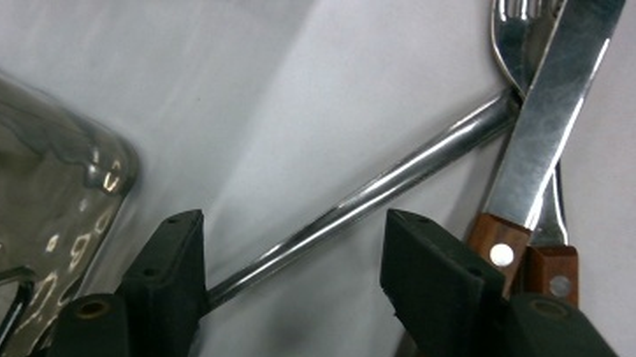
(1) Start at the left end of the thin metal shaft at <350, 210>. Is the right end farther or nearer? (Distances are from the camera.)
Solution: farther
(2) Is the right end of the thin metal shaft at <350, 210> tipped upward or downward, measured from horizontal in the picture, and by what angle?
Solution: 33 degrees upward
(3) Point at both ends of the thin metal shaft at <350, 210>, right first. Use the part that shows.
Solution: <518, 101> and <208, 303>
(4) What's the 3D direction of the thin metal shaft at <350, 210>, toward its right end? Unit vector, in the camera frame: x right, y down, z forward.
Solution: (0.83, -0.54, 0.14)
